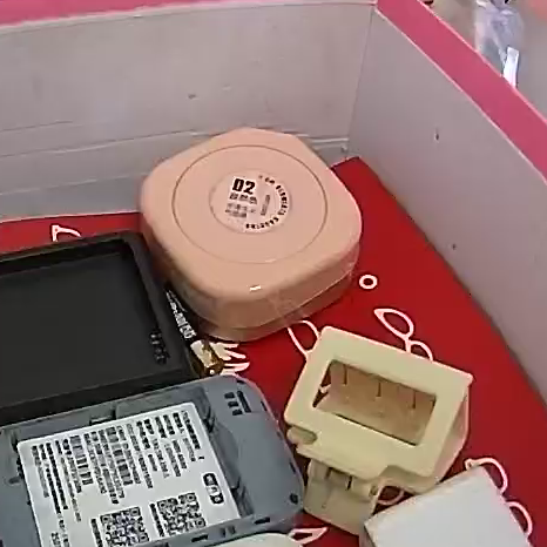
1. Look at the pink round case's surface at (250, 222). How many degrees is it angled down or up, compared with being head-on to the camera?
38 degrees up
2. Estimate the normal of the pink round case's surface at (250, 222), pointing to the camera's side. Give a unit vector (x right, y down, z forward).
(0.07, -0.57, -0.81)
